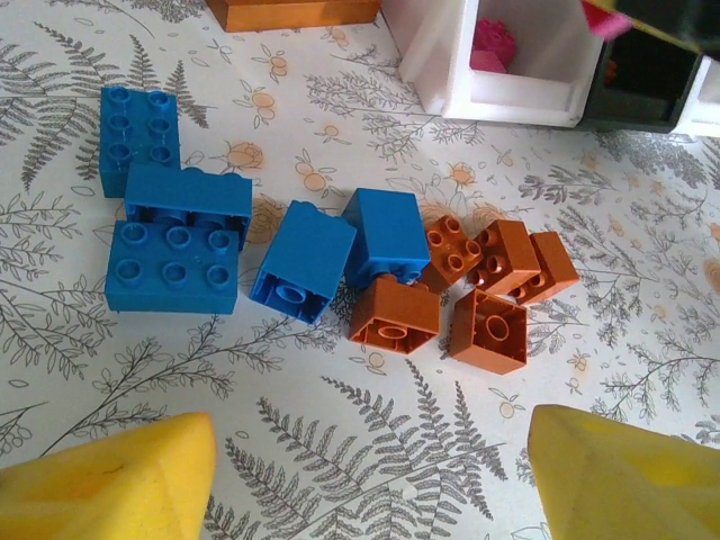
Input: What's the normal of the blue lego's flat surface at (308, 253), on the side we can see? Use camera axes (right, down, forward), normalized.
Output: [0.34, -0.44, -0.83]
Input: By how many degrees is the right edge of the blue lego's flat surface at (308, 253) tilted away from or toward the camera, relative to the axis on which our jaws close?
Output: Away from the camera by 21 deg
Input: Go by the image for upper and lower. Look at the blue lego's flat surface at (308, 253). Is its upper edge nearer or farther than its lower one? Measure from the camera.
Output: Farther
